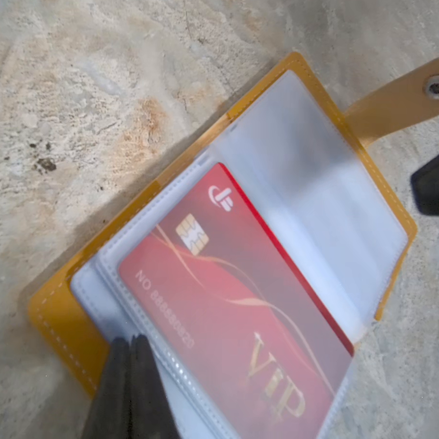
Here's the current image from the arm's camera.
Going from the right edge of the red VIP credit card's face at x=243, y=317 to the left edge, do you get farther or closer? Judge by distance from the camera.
Closer
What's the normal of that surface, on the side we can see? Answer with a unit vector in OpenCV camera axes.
x=0.59, y=-0.14, z=-0.79
